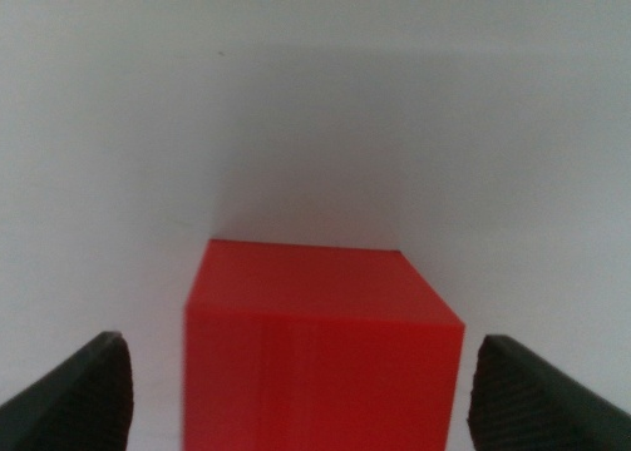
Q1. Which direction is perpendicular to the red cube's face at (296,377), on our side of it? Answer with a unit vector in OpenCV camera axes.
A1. [0.13, 0.23, -0.97]

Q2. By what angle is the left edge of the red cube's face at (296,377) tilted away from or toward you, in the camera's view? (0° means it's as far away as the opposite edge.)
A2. Toward me by 6 degrees.

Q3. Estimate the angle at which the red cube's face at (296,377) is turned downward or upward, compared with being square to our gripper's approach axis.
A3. Upward by 7 degrees.

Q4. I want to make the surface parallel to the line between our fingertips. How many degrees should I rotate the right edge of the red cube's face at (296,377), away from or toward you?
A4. Turn it toward me by 3 degrees.

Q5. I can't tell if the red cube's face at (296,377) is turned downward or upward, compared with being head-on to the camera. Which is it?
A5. Downward.

